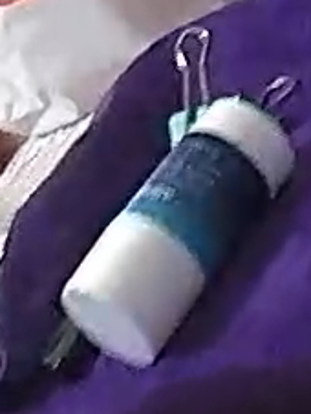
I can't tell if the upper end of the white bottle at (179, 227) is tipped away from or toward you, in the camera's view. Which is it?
away from me
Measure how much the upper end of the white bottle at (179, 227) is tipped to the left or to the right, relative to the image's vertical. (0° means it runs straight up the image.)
to the right by 38 degrees
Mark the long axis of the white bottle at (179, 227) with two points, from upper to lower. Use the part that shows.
(272, 115) and (93, 345)
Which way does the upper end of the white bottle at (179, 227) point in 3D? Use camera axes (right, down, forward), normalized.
x=0.59, y=-0.71, z=0.38
